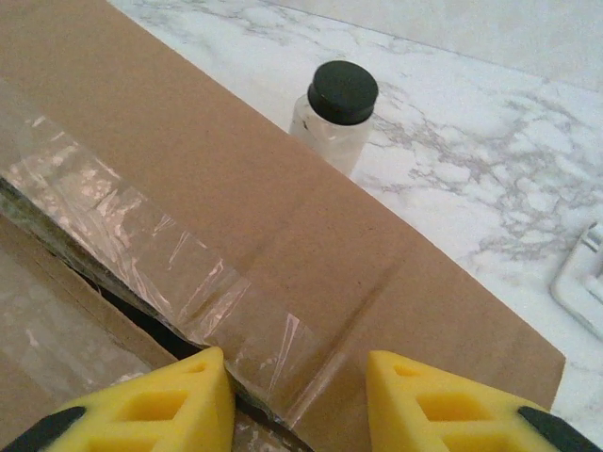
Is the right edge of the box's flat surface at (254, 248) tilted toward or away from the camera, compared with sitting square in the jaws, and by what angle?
14 degrees away.
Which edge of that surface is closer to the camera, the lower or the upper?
Lower.
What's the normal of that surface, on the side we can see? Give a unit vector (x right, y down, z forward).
(0.23, -0.43, -0.87)
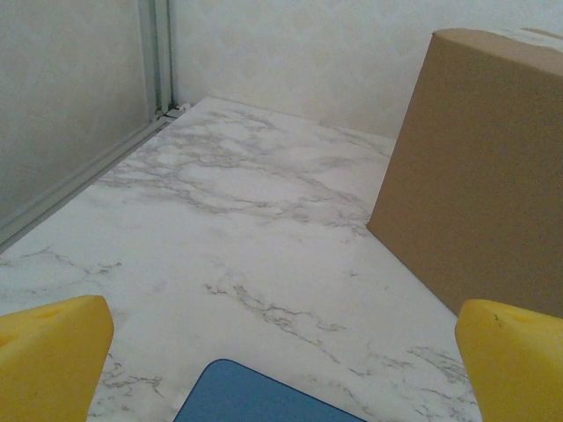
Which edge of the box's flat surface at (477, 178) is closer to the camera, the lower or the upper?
Upper.
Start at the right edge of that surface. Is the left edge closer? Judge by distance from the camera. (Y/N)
N
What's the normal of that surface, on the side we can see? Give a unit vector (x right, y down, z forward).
(-0.87, 0.22, -0.44)
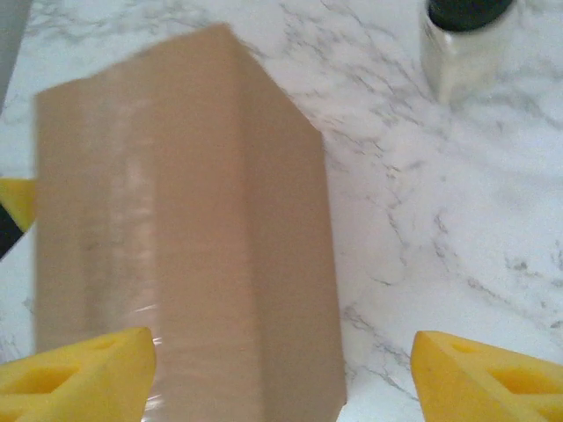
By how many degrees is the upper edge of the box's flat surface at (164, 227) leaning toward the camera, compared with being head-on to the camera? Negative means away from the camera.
-4
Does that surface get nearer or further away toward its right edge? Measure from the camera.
Nearer.
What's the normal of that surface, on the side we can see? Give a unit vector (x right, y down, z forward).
(-0.38, -0.09, -0.92)
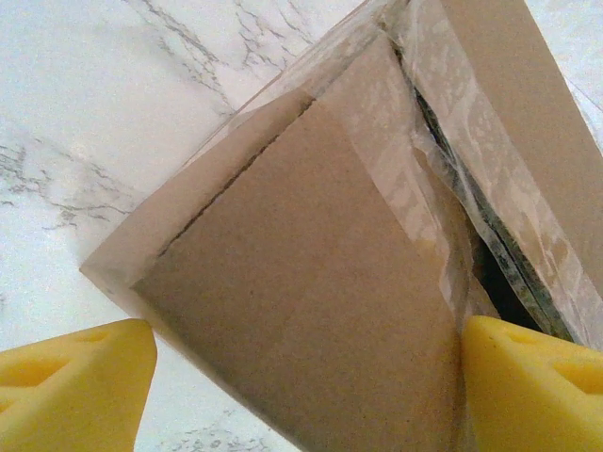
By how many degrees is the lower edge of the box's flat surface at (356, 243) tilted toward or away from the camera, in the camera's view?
0 degrees.
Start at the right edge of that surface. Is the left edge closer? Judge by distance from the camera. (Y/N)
Y
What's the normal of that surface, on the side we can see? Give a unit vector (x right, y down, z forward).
(0.44, -0.04, -0.90)
